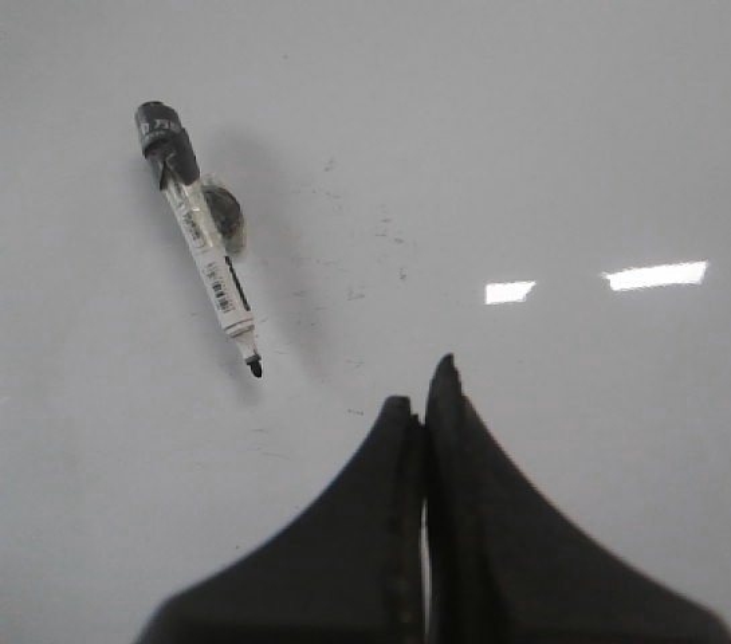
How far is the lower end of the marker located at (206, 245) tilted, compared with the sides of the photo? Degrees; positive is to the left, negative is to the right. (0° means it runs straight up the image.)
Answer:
-22
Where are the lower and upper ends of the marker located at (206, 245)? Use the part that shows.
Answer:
(259, 376) and (148, 102)
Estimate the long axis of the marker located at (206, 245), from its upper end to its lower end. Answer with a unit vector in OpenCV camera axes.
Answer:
(0.37, 0.93, 0.02)
